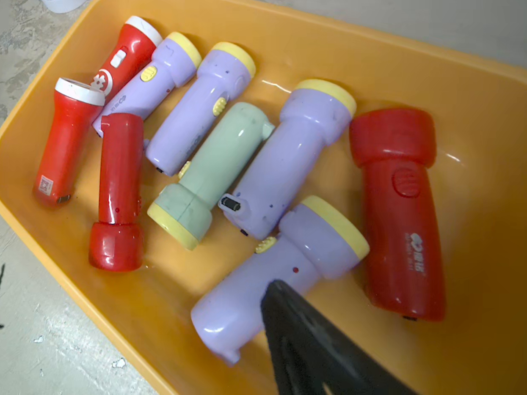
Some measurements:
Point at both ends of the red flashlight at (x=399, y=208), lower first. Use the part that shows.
(x=410, y=319) and (x=390, y=108)
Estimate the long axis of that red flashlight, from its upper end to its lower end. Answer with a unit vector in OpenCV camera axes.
x=-0.06, y=0.99, z=-0.14
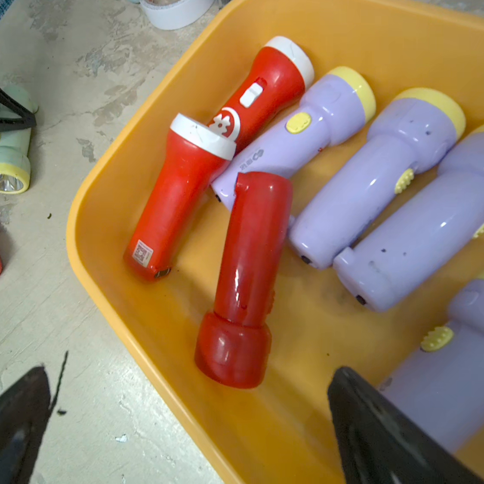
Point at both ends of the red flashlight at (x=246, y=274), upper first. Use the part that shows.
(x=266, y=173) and (x=224, y=384)
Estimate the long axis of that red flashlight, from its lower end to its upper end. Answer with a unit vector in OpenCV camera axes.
x=0.21, y=-0.98, z=0.02
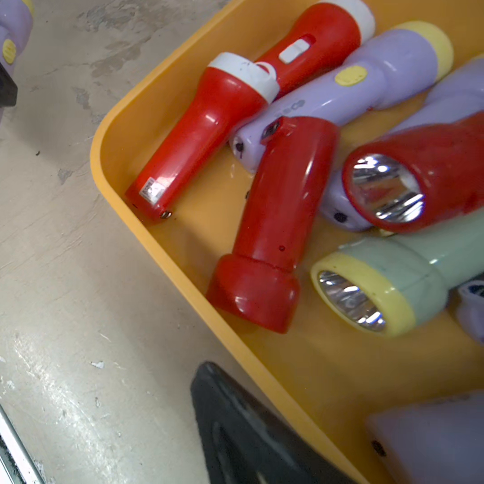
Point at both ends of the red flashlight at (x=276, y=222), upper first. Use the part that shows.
(x=309, y=117) and (x=245, y=319)
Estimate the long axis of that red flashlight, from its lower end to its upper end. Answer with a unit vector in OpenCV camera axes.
x=0.29, y=-0.94, z=0.16
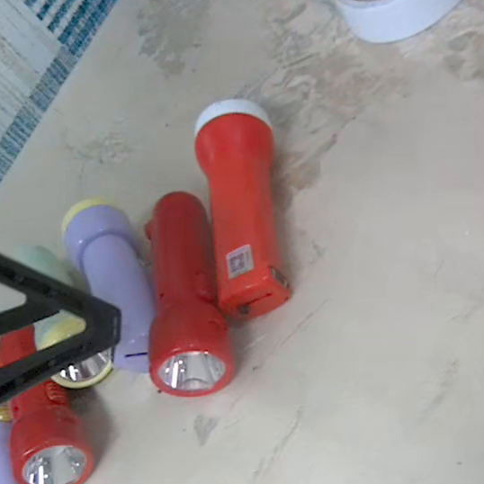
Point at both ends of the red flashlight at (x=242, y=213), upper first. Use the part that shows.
(x=230, y=99) and (x=252, y=316)
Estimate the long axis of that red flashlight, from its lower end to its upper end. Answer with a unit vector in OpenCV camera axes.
x=-0.08, y=-0.84, z=0.54
